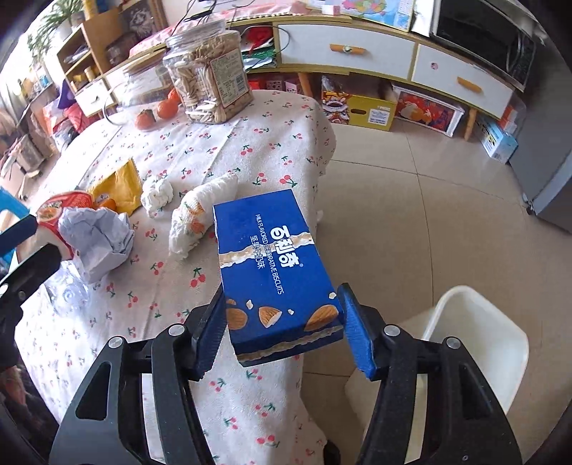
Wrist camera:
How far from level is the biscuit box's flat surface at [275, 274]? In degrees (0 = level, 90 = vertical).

9 deg.

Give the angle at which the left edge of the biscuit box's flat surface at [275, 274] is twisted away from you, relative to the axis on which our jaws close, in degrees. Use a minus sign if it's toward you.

1

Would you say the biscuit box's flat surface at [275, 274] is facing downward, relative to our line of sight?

No.

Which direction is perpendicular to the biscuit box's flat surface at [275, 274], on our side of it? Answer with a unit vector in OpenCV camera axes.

[-0.01, -0.59, -0.80]

